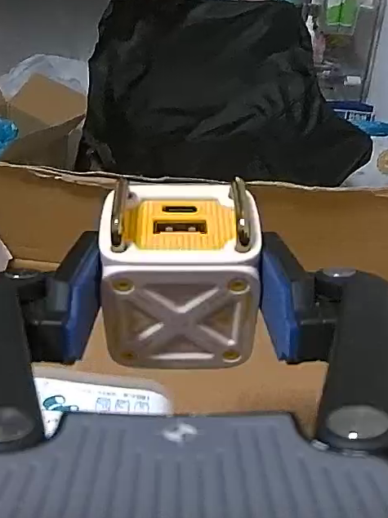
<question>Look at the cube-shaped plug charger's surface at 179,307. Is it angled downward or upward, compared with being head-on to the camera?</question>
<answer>Down</answer>
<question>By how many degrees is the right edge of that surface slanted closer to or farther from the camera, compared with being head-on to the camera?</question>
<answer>2 degrees farther</answer>
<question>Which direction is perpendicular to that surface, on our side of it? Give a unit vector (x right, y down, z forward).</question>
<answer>(0.04, 0.71, -0.70)</answer>
